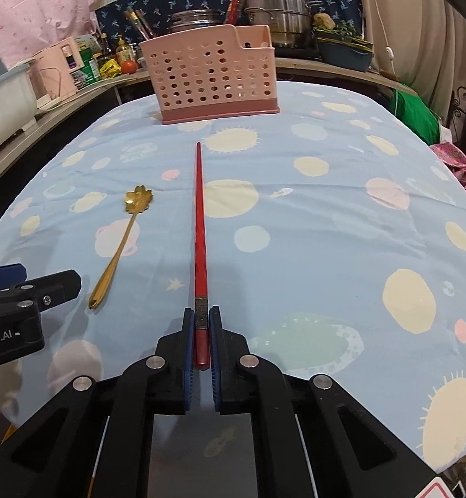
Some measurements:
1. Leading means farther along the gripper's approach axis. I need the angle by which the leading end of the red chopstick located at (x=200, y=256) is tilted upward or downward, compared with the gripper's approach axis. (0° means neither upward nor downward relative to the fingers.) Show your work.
Ends: upper (x=198, y=142); lower (x=202, y=369)
Axis, lower to upper (right, down, forward): x=-0.10, y=-0.75, z=0.66
Fingers: x=-0.13, y=-0.22, z=0.97
Result: 36° up
